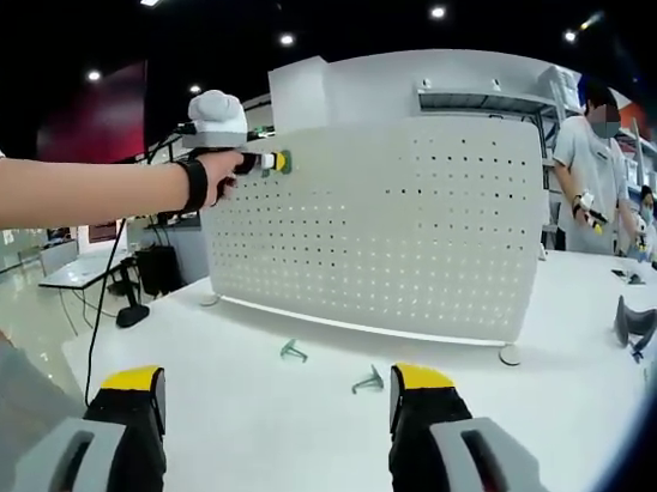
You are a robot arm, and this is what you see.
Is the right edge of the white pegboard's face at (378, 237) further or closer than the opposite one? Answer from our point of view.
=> Closer
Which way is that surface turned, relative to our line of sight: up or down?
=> Down
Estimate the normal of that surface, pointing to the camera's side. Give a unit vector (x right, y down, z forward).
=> [-0.38, 0.25, -0.89]
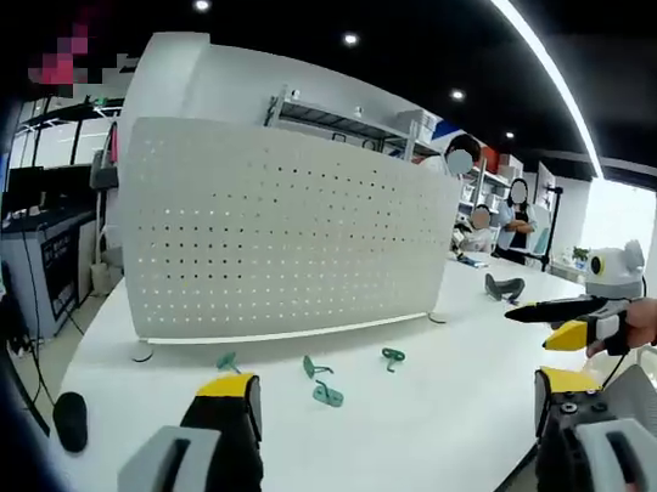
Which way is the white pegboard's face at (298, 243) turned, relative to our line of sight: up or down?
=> Down
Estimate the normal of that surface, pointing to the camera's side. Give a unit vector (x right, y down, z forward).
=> [0.39, 0.24, -0.89]
